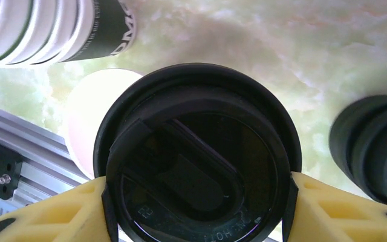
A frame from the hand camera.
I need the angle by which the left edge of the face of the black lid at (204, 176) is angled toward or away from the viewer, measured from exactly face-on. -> toward by 6°
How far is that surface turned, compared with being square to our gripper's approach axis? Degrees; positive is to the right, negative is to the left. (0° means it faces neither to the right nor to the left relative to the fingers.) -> 4
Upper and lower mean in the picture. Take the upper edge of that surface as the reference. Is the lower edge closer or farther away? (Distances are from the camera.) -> farther away
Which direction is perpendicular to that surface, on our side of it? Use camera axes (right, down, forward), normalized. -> [0.05, 0.30, -0.95]
